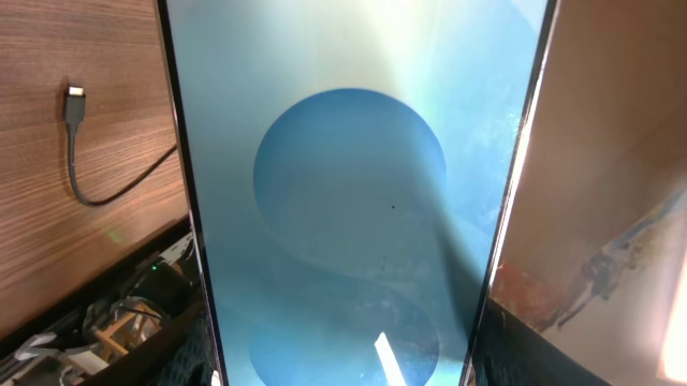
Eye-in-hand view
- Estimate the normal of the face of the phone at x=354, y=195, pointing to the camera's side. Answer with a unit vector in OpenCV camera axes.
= [-0.02, 0.37, -0.93]
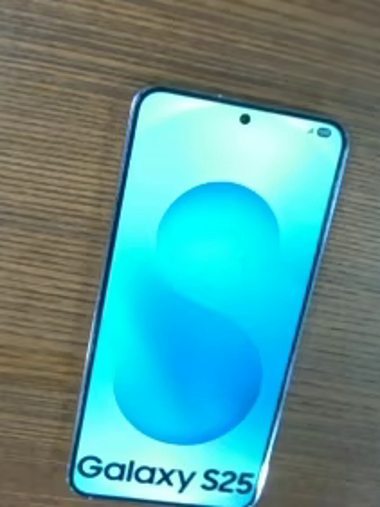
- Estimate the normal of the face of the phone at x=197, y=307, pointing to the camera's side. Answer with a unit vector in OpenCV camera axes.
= [0.12, 0.31, -0.94]
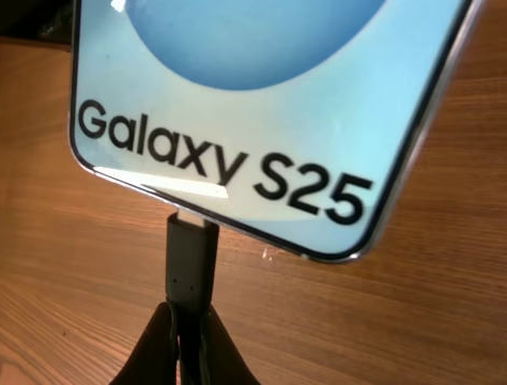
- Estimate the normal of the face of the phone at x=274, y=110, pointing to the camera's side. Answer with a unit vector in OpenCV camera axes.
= [-0.28, 0.18, -0.94]
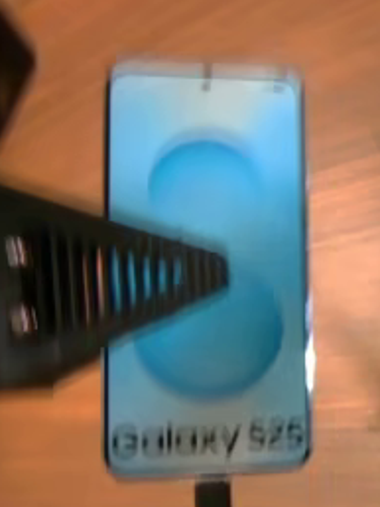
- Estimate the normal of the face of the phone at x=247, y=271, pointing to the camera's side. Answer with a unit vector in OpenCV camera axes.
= [-0.20, -0.20, -0.96]
